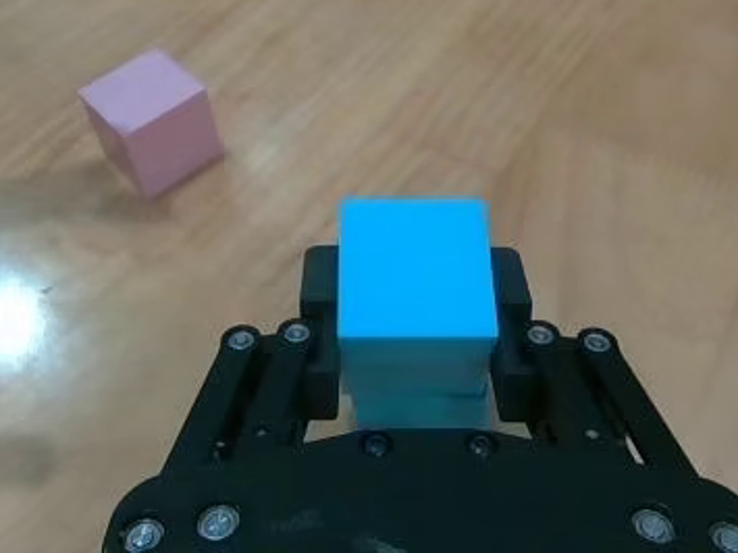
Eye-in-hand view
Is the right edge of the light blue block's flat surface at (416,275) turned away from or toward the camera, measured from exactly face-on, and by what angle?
4 degrees away

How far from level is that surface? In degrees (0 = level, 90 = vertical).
8 degrees

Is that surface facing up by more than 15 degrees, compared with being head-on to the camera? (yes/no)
Yes

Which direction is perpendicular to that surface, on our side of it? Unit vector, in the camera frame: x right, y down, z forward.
x=0.01, y=-0.49, z=-0.87

